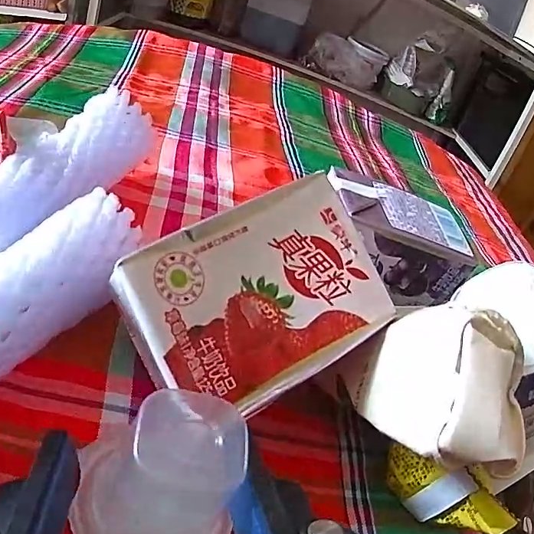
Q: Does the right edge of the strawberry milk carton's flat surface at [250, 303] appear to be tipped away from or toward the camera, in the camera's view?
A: Away
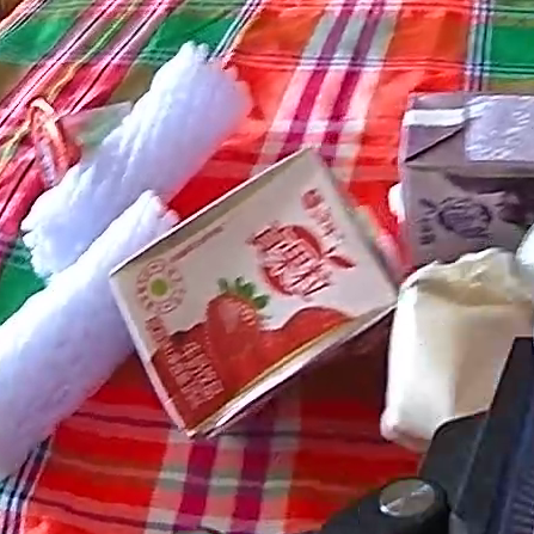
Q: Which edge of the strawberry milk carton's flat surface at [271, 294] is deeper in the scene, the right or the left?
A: Left
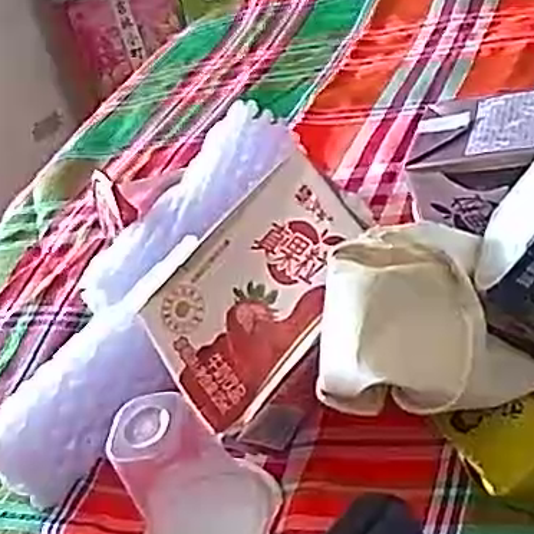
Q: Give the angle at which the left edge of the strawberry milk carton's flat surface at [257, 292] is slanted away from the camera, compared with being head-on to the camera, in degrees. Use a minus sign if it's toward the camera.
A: 30
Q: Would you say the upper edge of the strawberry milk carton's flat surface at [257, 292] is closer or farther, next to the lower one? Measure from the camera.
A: Farther
